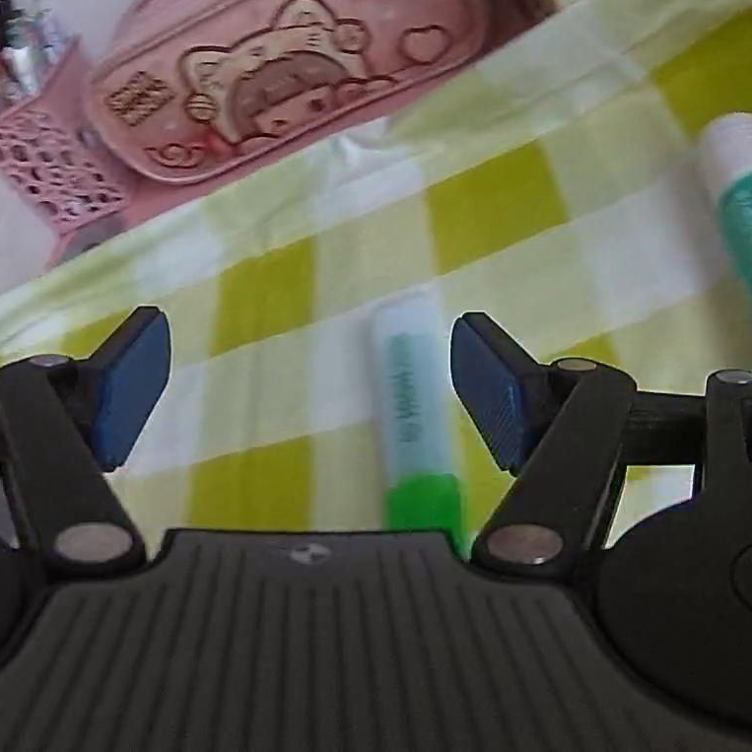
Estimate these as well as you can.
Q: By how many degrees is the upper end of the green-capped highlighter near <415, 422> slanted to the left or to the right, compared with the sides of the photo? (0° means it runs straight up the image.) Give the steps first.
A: Ends: upper <402, 294>; lower <427, 549>
Result: 6 degrees to the left
